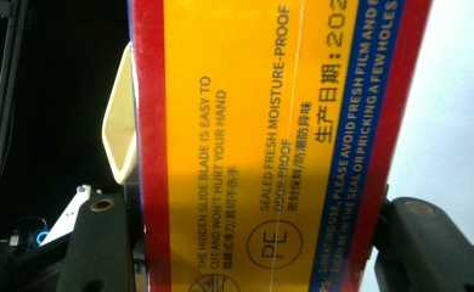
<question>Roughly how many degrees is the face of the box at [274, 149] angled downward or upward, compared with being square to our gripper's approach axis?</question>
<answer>Down by 1°.</answer>
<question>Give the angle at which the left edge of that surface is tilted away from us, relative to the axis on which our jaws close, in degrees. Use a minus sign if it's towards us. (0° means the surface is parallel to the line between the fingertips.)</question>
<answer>1</answer>
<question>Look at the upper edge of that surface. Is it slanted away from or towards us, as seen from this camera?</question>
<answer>Towards.</answer>
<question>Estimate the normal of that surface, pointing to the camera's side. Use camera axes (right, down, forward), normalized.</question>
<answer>[0.07, 0.33, -0.94]</answer>
